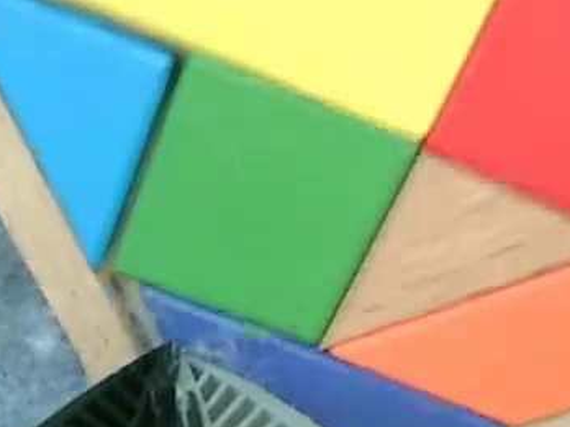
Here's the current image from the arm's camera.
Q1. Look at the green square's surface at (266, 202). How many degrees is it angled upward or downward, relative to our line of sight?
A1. down by 20°

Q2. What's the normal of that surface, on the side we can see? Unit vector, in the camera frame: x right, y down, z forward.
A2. (0.02, 0.36, -0.93)

